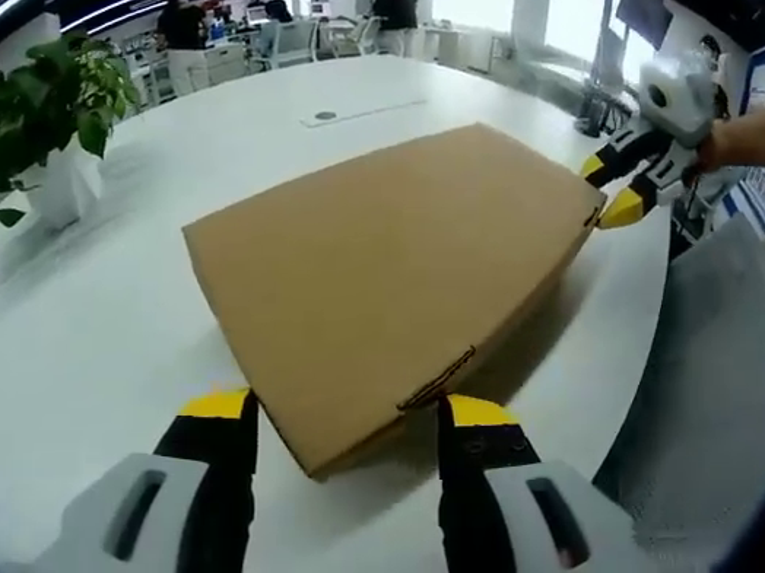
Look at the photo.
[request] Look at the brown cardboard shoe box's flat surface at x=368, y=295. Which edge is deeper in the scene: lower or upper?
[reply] Upper
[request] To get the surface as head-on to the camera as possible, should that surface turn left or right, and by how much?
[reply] Turn it 2 deg left
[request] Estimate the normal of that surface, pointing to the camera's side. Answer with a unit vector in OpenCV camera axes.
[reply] x=0.06, y=-0.61, z=-0.79
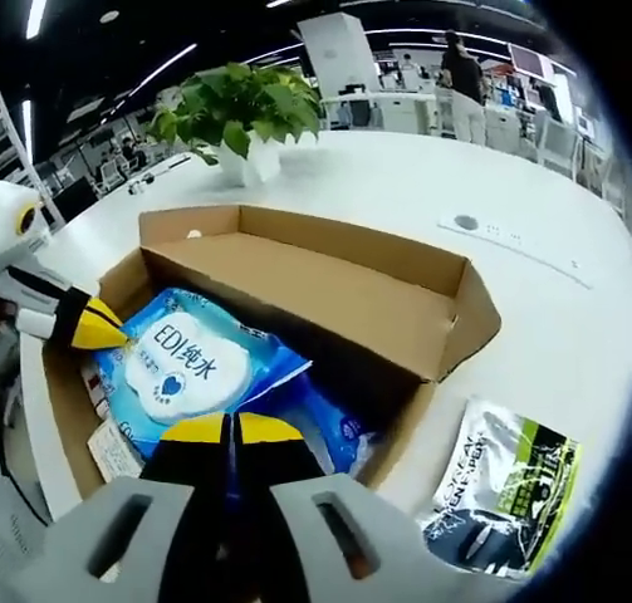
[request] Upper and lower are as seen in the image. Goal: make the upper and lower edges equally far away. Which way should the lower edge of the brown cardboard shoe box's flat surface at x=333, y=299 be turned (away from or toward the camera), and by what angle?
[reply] Turn it 68 deg away from the camera
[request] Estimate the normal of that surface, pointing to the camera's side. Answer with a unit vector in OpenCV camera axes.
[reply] x=0.16, y=-0.91, z=-0.39
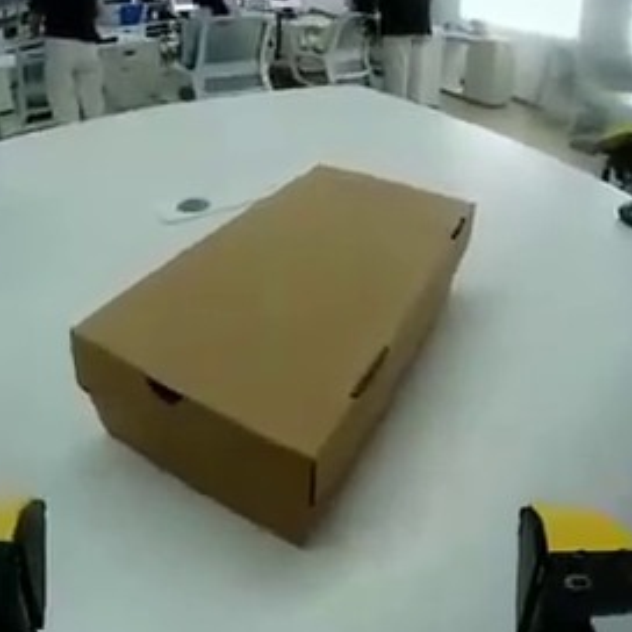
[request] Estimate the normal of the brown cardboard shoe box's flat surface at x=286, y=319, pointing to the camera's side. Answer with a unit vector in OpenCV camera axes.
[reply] x=0.05, y=-0.79, z=-0.61
